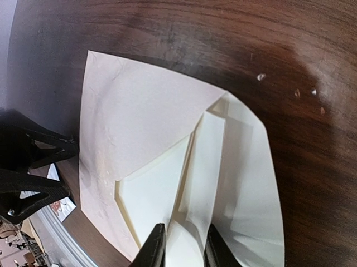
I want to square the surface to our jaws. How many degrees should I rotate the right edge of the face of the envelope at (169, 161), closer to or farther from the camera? turn it farther from the camera by 33°
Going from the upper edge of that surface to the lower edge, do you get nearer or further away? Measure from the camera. further away
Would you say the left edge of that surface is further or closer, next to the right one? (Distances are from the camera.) further
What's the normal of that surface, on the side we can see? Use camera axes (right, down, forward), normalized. (-0.56, 0.15, -0.81)
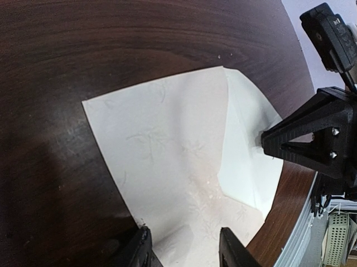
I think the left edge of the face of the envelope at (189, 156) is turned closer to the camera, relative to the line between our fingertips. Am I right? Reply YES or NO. YES
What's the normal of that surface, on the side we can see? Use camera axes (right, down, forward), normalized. (0.57, -0.10, -0.81)
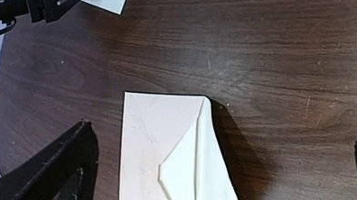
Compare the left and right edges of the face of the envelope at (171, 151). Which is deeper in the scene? left
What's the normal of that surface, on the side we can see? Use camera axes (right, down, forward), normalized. (-0.65, -0.06, -0.75)
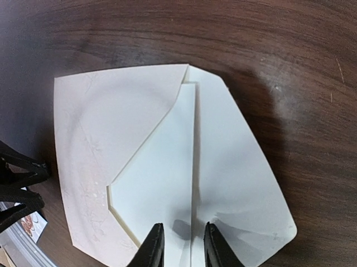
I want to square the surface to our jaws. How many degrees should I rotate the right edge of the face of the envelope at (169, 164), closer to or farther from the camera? turn it farther from the camera by 20°
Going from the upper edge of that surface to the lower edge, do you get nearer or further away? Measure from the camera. further away
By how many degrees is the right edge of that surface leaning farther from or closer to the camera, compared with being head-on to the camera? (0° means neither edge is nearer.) closer by 25°
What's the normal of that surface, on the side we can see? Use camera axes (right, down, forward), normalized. (-0.37, 0.13, -0.92)
